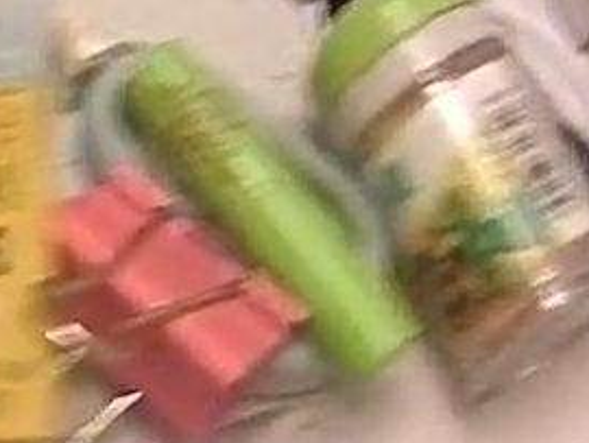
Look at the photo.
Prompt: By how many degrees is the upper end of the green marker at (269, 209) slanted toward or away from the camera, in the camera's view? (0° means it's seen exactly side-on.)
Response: away by 16 degrees

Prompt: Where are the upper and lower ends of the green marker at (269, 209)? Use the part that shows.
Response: (136, 61) and (395, 362)

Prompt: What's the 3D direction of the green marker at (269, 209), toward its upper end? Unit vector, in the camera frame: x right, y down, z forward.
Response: (-0.67, -0.70, 0.25)

